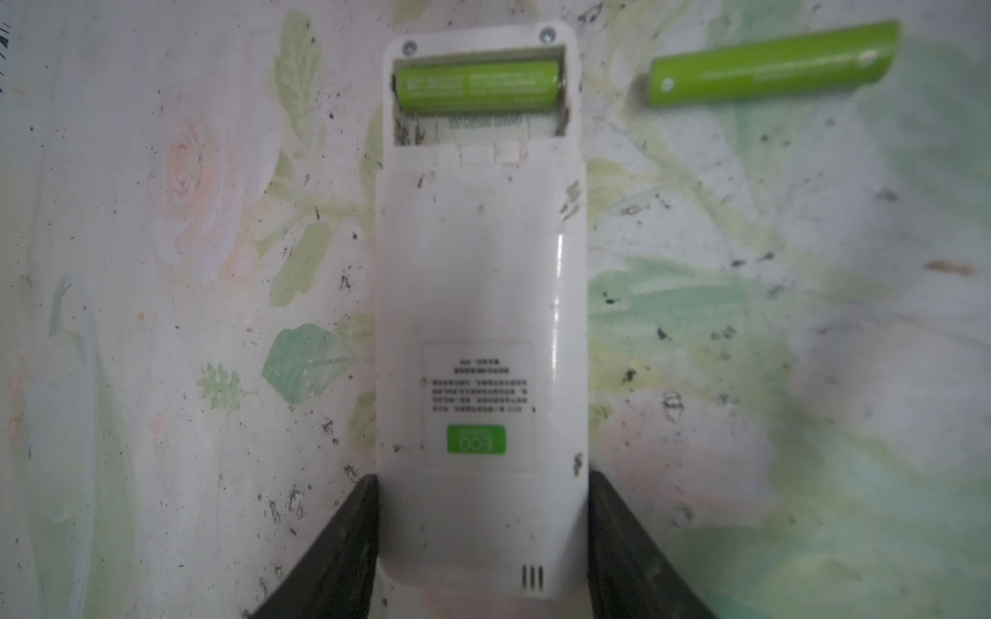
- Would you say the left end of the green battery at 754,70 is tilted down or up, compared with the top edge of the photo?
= Down.
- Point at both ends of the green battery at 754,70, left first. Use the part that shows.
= 649,85 and 897,49
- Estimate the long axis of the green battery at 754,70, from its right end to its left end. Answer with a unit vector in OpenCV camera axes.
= (-0.93, -0.08, 0.35)
